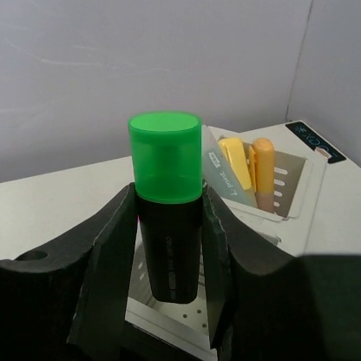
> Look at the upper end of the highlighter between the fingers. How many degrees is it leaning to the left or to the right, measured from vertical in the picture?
4 degrees to the left.
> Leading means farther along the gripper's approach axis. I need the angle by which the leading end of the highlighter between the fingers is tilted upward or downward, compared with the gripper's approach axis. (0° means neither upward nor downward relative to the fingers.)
64 degrees upward.
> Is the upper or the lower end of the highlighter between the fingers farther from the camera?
The lower end.
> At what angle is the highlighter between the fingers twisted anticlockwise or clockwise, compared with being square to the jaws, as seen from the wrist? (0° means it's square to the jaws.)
3 degrees anticlockwise.
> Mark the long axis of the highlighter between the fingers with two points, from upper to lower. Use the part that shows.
(164, 111) and (175, 304)
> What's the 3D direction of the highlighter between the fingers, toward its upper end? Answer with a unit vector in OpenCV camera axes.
x=-0.04, y=-0.88, z=-0.48
